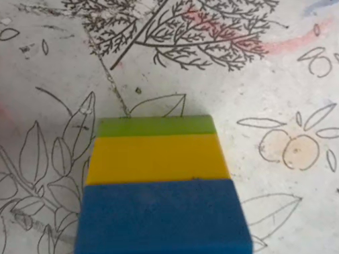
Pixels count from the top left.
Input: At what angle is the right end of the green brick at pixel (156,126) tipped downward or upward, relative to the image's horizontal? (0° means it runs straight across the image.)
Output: 2 degrees upward
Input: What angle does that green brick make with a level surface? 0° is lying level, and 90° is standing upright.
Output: 1 degree
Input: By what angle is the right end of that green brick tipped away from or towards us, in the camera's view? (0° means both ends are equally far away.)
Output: 0 degrees
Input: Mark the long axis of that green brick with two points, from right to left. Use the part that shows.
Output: (215,125) and (96,128)
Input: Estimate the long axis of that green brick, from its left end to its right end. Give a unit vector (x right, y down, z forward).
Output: x=1.00, y=-0.03, z=0.03
